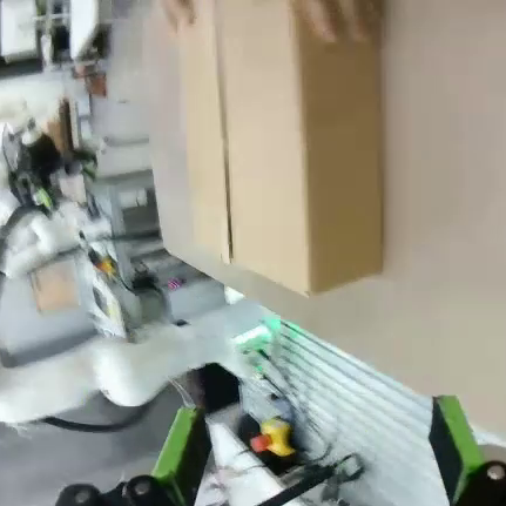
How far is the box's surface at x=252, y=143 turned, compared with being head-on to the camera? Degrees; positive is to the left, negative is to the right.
58
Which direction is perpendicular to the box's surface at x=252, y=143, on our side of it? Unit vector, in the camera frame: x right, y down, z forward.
(-0.85, 0.22, -0.49)
